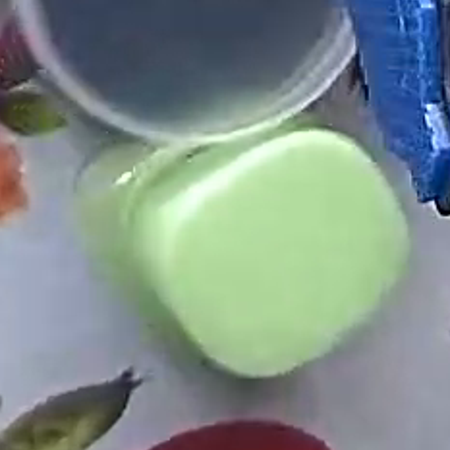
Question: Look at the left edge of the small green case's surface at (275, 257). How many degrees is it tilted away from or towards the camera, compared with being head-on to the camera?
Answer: towards by 24°

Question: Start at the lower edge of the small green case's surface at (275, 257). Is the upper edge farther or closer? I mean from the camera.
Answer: closer

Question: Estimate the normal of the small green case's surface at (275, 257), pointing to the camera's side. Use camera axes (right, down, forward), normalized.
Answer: x=0.35, y=0.23, z=-0.91

